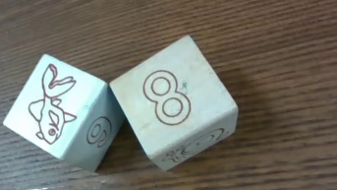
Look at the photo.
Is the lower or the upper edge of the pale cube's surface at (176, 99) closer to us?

the lower edge

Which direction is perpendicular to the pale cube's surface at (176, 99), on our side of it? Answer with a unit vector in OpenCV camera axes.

(-0.16, -0.37, -0.92)

